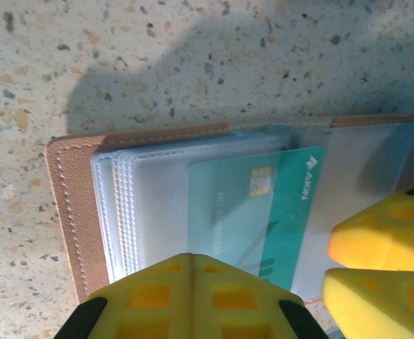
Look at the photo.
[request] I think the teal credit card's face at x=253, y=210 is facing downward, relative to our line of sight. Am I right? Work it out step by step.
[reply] Normal (right, down, forward): (0.37, 0.36, -0.85)
Result: yes
